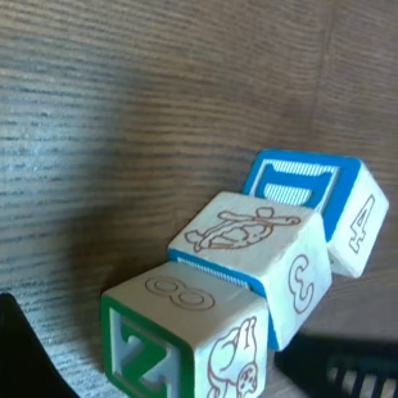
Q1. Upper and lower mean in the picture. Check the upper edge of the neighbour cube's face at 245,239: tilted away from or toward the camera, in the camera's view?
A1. away from the camera

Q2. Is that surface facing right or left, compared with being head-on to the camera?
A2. left

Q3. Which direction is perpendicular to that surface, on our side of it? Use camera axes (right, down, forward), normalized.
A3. [-0.21, -0.78, -0.59]

